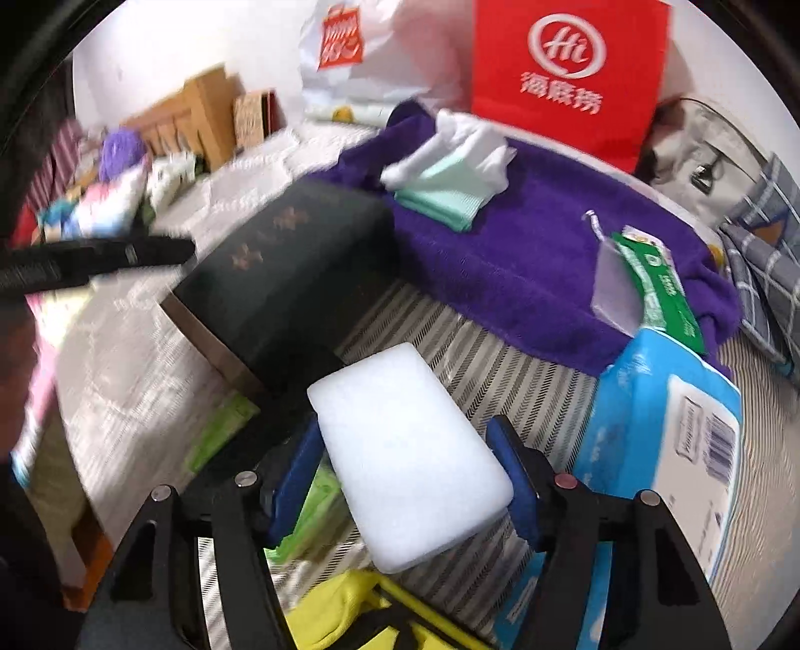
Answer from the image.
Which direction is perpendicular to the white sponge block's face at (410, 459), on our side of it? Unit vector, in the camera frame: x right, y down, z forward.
(-0.13, -0.71, -0.69)
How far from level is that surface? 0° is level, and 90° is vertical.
13 degrees.
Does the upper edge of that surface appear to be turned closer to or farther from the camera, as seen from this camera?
Farther.
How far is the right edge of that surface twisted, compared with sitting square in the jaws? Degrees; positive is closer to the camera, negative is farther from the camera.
7
